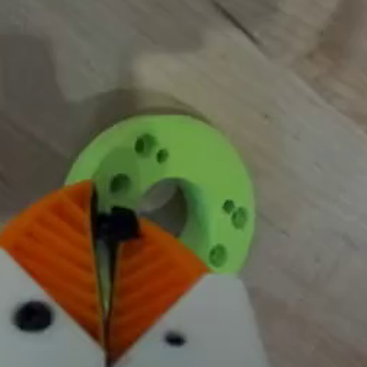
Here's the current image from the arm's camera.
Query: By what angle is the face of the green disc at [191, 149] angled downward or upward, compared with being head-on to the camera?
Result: 15° downward
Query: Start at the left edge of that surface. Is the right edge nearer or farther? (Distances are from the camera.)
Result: Farther
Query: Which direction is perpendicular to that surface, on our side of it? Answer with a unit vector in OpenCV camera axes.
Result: (0.34, 0.29, -0.89)
